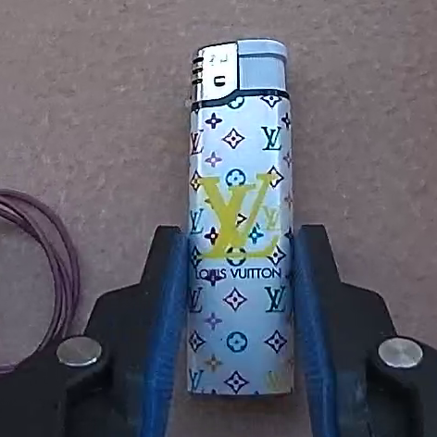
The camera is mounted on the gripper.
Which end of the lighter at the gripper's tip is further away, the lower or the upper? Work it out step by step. Ends: upper (242, 39); lower (234, 396)
Axis, lower to upper (right, down, forward): x=0.03, y=-0.99, z=0.17
Result: the upper end
